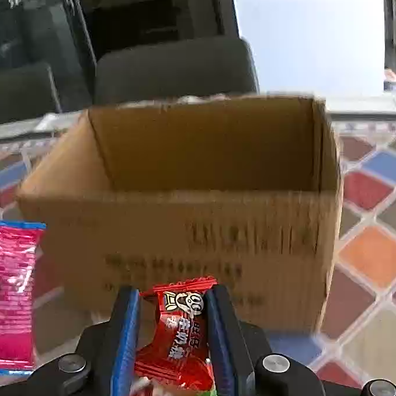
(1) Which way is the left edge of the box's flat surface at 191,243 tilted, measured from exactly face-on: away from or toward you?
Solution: away
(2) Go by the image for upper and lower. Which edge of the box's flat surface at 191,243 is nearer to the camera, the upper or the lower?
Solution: upper
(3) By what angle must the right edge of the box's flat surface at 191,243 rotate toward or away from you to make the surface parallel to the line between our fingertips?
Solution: turn it 15° away from me
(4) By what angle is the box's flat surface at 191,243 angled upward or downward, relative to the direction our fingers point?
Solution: 27° down
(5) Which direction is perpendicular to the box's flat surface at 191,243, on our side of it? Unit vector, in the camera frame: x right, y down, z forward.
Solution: [-0.20, 0.64, -0.74]
